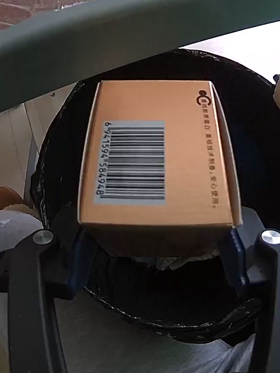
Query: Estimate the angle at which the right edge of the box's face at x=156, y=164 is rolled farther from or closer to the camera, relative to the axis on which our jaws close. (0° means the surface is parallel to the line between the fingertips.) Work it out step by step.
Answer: Normal (right, down, forward): [-0.05, -0.39, -0.92]
Line between the fingertips: [1.00, 0.01, -0.04]
Result: closer to the camera by 1°
